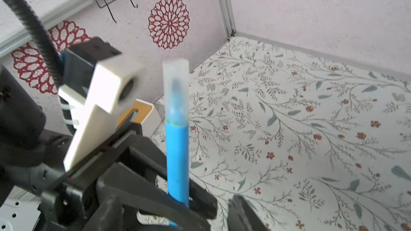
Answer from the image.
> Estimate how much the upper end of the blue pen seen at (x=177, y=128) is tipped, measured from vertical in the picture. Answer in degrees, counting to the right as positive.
-1
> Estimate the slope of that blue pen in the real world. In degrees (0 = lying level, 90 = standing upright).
63 degrees
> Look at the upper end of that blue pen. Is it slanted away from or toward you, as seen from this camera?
toward
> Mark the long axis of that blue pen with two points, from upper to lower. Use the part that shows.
(x=176, y=59) and (x=178, y=206)
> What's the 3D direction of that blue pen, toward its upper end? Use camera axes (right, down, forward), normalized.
(0.04, -0.89, -0.46)
